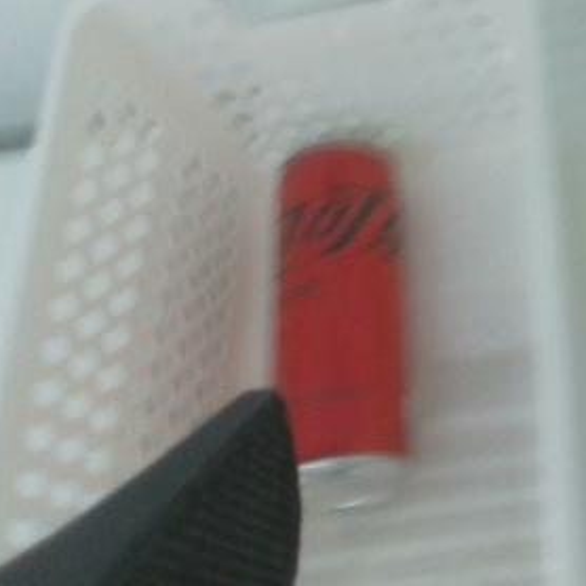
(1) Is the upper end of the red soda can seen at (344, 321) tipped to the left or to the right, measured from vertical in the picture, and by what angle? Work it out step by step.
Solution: Ends: upper (335, 143); lower (353, 507)
Result: 3 deg left
